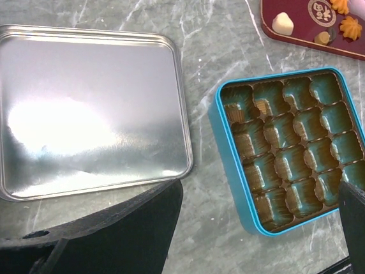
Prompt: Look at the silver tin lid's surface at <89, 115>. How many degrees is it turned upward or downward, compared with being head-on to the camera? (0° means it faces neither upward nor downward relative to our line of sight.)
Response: 20° up.

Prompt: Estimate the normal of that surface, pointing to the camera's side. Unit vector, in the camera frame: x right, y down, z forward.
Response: x=0.08, y=-0.27, z=-0.96

